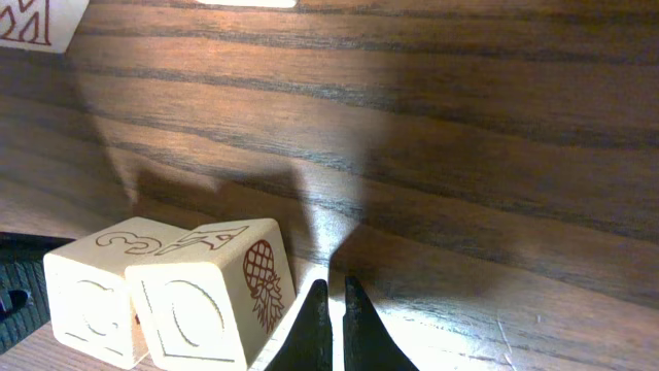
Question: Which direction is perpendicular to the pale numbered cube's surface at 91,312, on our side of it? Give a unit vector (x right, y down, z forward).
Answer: [-0.28, 0.20, -0.94]

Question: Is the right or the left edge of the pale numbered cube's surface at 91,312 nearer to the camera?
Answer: Right.

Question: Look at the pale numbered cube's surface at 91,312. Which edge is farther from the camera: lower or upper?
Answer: Lower.

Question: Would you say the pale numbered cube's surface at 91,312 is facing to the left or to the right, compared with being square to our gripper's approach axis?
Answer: Left.

